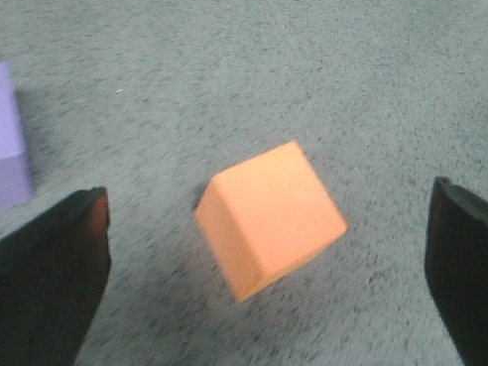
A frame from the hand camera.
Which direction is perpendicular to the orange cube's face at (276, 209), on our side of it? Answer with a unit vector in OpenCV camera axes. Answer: (0.25, -0.42, -0.87)
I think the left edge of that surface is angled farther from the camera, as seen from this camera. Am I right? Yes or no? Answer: no
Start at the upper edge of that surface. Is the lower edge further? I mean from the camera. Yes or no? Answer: no
